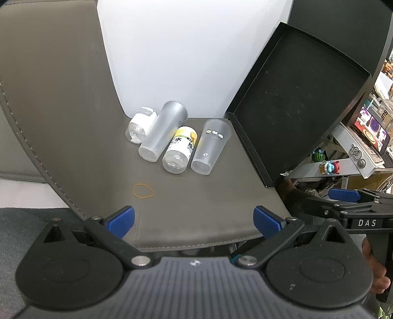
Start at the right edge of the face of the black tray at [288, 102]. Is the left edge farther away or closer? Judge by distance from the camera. Farther away.
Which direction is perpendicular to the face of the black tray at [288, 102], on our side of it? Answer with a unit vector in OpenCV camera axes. x=-0.89, y=-0.08, z=-0.44
